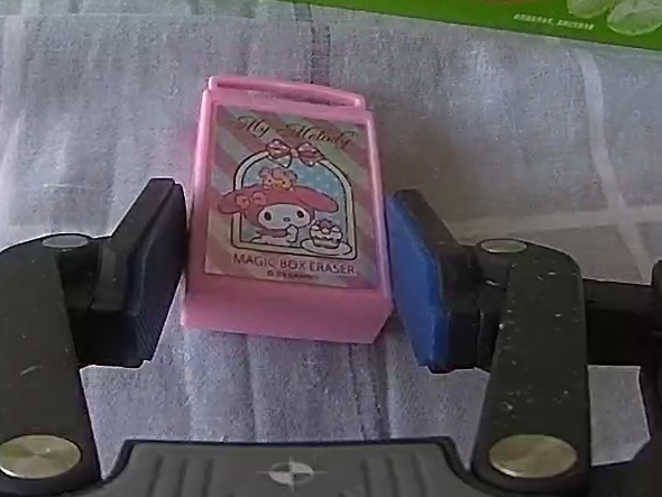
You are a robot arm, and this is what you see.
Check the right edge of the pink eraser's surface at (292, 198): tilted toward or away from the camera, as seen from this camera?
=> Away.
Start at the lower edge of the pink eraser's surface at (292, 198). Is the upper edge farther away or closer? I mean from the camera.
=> Farther away.
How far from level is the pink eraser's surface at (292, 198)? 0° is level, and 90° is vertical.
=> 3°.
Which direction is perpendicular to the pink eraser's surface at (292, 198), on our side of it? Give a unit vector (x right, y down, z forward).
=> (0.18, -0.53, -0.83)
